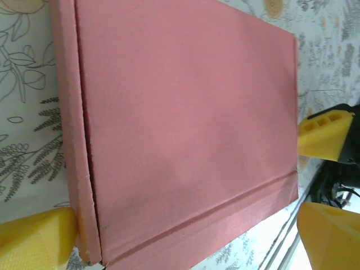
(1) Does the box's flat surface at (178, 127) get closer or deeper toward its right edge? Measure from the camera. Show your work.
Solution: Normal (right, down, forward): x=0.61, y=0.04, z=-0.79
Result: Deeper
